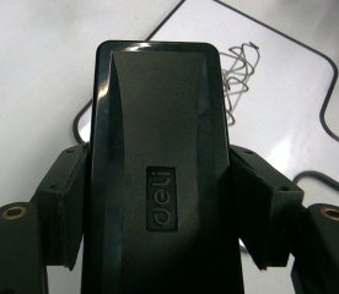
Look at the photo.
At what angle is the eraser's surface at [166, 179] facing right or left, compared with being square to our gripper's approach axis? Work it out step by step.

Normal (right, down, forward): x=0.16, y=-0.30, z=-0.94
Fingers: x=-0.13, y=-0.30, z=0.94
Result: right by 2°

